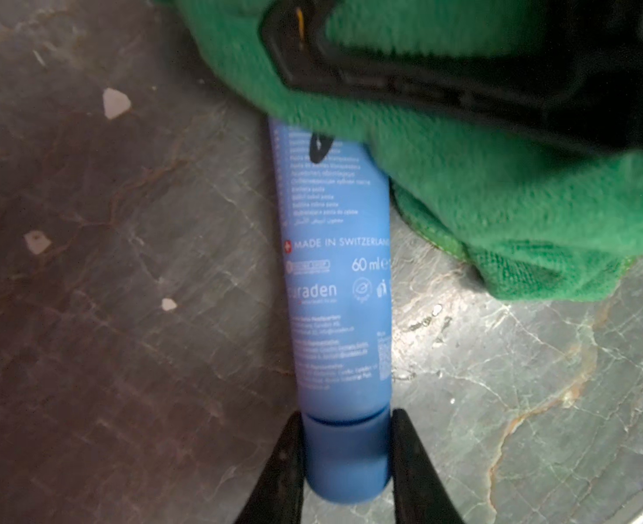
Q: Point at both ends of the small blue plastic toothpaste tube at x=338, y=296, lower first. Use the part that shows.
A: x=355, y=503 and x=324, y=115
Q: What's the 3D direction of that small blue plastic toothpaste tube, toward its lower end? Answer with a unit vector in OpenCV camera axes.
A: [0.09, 1.00, -0.03]
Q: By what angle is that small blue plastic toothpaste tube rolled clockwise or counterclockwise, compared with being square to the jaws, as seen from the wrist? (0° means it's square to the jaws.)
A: counterclockwise by 5°
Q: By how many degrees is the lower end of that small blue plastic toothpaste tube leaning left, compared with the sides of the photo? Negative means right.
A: -5
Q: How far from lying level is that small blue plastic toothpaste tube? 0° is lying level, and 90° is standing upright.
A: 5°
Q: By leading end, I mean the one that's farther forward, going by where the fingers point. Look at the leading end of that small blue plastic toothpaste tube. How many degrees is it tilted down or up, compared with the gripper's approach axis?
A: up by 62°
